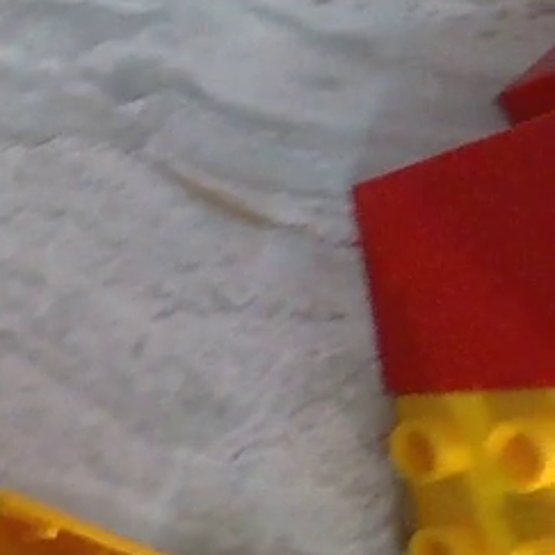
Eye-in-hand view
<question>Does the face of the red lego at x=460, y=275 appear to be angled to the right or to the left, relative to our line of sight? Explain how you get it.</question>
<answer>Normal (right, down, forward): [-0.80, 0.13, -0.58]
Result: To the left.</answer>
